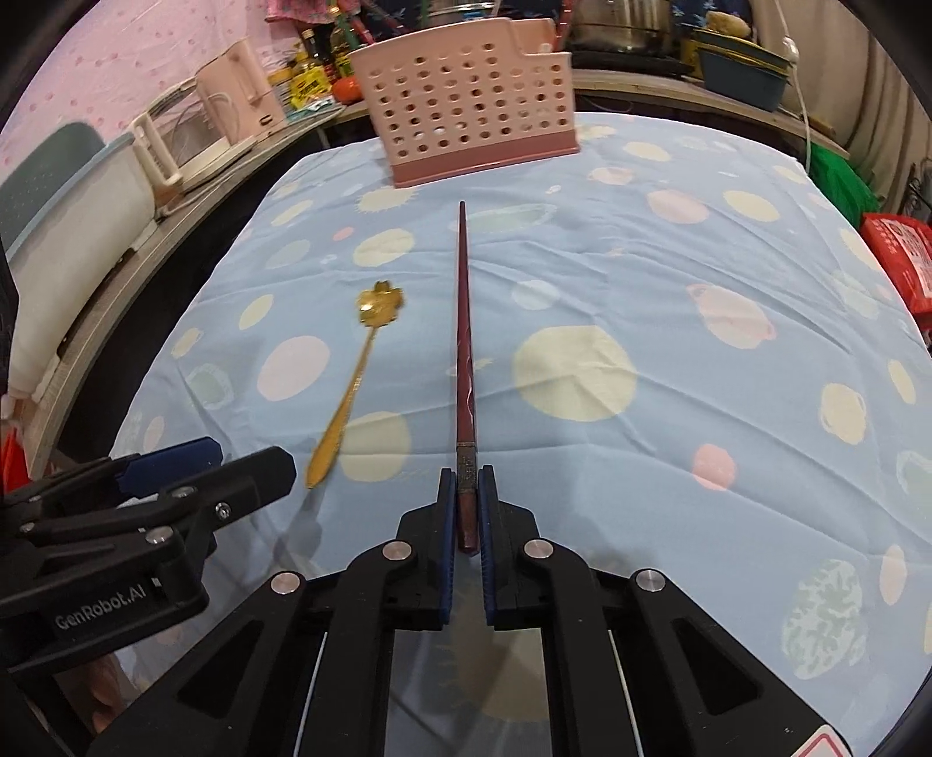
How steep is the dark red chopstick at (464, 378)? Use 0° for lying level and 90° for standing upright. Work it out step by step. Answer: Ends: lower (468, 554); upper (461, 202)
Axis, upper to lower (right, down, forward): [0.02, 0.80, -0.60]
Up: [-0.21, -0.56, -0.80]
Result: 1°.
